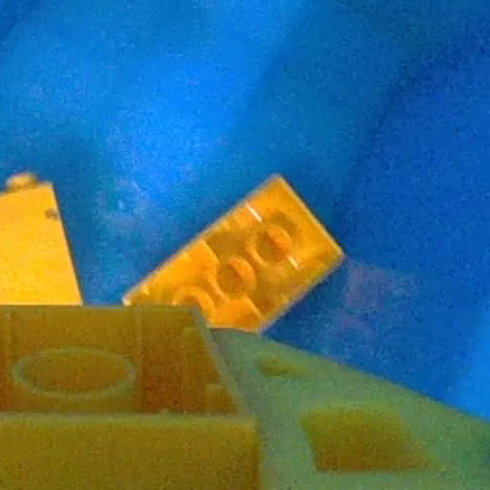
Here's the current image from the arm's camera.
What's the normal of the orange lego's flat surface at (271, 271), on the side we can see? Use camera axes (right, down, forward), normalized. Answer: [0.20, -0.18, -0.96]
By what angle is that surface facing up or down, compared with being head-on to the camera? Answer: 9 degrees up
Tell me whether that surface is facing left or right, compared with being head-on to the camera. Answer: right
